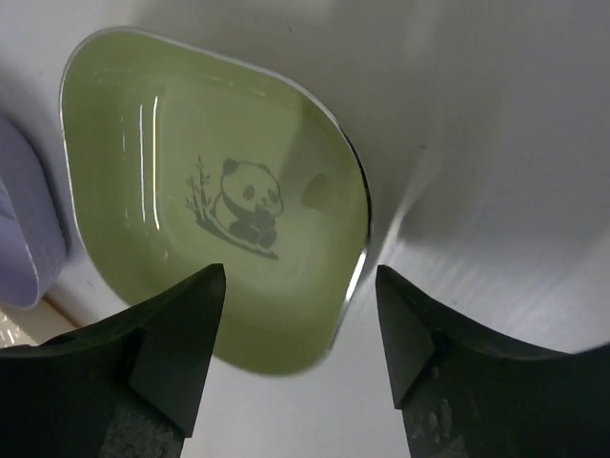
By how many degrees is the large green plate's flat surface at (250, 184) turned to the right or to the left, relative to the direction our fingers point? Left by 24 deg.
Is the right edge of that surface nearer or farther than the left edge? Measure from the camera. Nearer.
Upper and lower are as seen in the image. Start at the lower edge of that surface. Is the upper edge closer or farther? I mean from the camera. Closer.
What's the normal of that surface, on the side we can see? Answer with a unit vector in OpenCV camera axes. x=-0.41, y=0.44, z=-0.80
